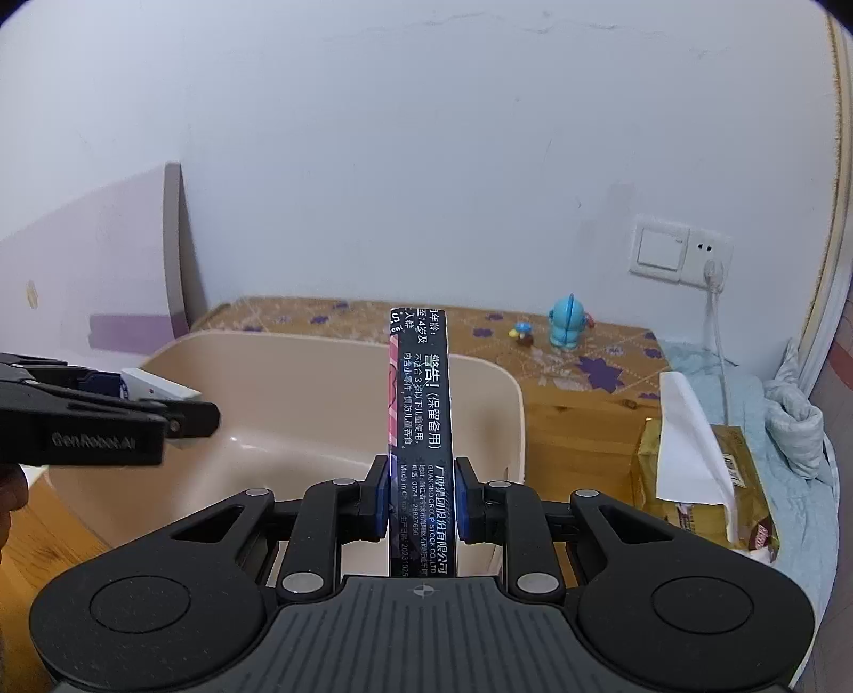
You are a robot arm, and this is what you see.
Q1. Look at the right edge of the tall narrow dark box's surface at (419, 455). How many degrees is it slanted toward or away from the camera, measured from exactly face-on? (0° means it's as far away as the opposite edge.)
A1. away by 1 deg

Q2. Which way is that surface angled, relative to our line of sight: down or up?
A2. up

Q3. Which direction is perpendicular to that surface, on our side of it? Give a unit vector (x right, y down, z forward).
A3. x=0.04, y=-0.51, z=-0.86

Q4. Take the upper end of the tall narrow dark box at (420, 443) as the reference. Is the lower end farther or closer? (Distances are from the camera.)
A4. closer

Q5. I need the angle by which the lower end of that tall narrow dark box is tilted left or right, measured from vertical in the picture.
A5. right by 2 deg

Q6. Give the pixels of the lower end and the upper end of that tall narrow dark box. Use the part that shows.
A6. (424, 578) and (416, 307)

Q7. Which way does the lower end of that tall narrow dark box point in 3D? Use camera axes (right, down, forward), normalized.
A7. x=0.04, y=0.86, z=-0.51

